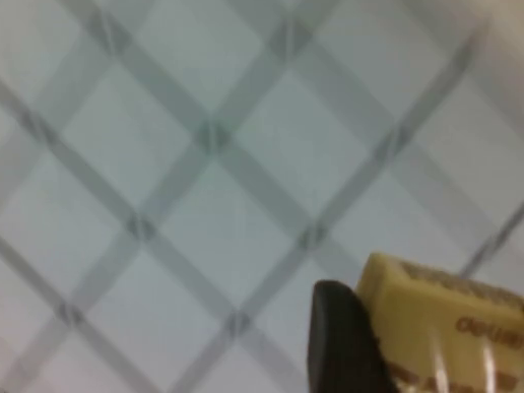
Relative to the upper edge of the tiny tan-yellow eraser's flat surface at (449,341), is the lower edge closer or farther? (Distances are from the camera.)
Farther

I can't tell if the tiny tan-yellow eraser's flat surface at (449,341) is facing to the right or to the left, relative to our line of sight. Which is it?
Right

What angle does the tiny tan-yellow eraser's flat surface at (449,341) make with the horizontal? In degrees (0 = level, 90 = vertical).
8 degrees

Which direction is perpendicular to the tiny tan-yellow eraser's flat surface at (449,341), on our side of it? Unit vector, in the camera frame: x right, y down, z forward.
x=0.19, y=0.11, z=-0.98

